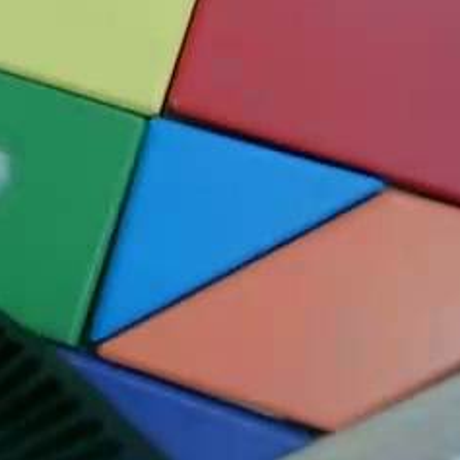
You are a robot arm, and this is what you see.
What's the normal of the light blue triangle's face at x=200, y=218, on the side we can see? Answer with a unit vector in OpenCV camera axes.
[0.21, -0.01, -0.98]
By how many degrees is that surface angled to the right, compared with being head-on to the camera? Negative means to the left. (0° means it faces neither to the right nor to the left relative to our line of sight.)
10
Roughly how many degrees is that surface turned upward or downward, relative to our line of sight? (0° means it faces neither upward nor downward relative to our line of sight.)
2 degrees up.
